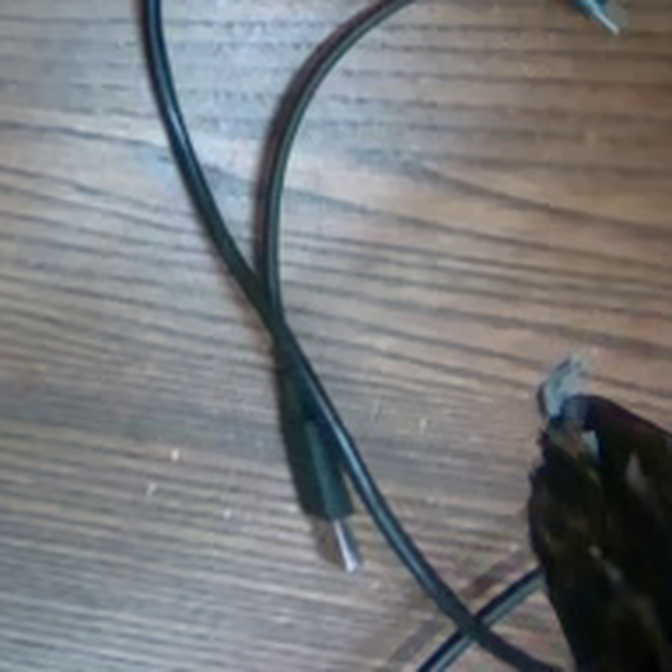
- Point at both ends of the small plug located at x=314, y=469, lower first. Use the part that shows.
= x=348, y=572 and x=282, y=372
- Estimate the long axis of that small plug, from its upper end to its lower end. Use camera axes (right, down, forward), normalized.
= (0.29, 0.94, 0.21)
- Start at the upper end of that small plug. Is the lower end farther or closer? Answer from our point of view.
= farther
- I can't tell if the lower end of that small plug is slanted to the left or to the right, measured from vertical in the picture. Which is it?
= right
